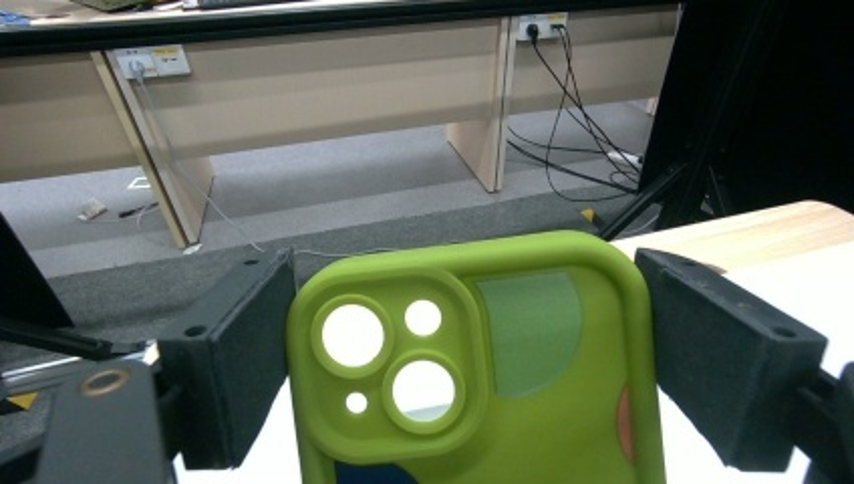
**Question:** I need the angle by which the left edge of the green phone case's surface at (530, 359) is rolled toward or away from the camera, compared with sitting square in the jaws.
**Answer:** toward by 1°

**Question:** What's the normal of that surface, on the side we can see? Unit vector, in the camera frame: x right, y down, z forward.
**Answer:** [0.02, 0.06, -1.00]

